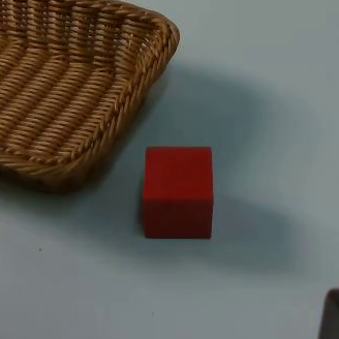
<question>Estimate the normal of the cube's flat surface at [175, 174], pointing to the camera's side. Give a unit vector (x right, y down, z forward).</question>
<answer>(-0.03, -0.64, -0.77)</answer>
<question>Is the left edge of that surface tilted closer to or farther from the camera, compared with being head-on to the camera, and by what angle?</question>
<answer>2 degrees farther from the camera</answer>
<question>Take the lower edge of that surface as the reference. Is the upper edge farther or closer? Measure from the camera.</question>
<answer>Farther</answer>
